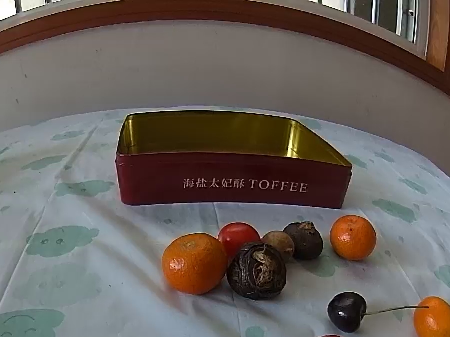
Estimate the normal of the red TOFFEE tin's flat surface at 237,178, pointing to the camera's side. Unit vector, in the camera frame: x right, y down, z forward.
x=0.20, y=0.33, z=-0.92
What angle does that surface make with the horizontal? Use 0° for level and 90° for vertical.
86°
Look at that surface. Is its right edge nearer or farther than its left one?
farther
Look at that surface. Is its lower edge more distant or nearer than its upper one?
more distant
